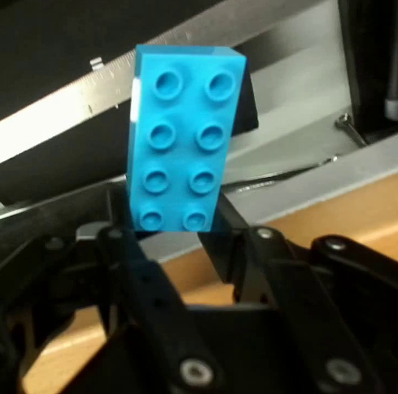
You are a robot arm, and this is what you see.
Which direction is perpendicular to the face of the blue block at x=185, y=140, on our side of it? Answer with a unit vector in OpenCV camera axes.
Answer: (0.20, 0.46, -0.87)
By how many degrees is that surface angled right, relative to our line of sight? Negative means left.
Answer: 11
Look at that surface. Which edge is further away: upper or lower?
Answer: the lower edge
